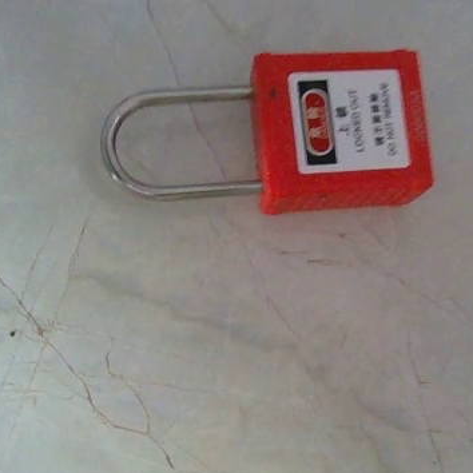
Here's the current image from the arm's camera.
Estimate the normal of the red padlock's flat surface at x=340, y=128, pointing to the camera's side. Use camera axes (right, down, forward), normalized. (0.05, -0.21, -0.98)
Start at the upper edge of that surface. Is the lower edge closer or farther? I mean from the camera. Closer.
